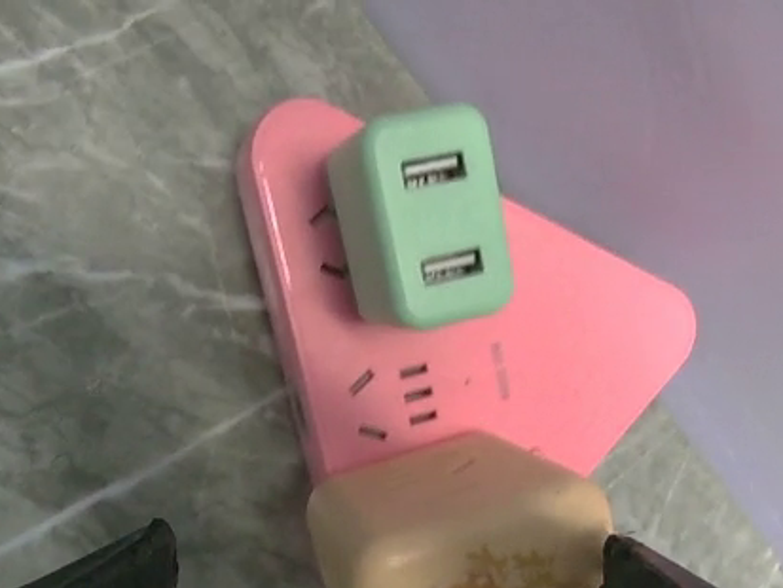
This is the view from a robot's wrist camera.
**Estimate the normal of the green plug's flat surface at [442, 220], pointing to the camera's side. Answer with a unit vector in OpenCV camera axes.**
(0.25, 0.02, -0.97)

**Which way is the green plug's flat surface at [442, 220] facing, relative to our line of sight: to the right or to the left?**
Right.

